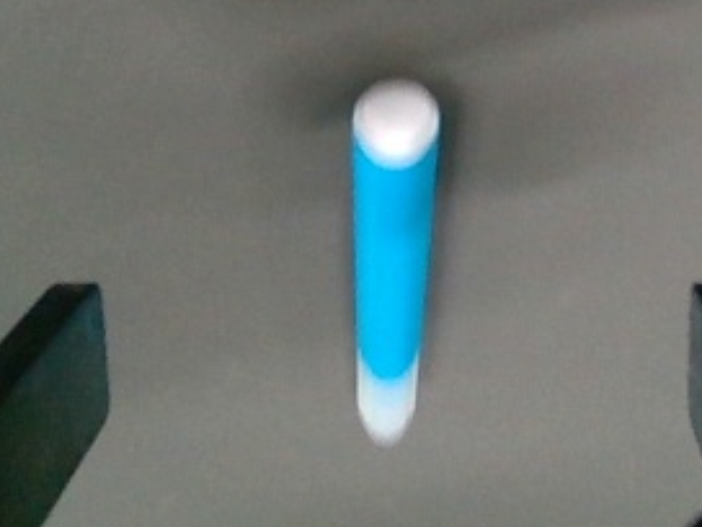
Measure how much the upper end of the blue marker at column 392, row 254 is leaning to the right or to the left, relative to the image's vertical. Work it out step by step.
Ends: upper column 398, row 81; lower column 385, row 443
Result: 2° to the right

